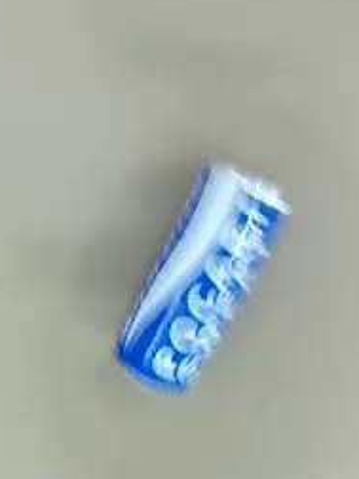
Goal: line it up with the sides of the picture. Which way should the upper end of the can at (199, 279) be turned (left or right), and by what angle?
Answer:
Turn it left by 28 degrees
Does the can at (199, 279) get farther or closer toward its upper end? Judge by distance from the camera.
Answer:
Closer
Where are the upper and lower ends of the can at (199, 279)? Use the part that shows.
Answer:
(253, 175) and (143, 381)
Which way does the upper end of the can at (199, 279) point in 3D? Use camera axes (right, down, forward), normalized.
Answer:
[0.45, -0.87, -0.18]
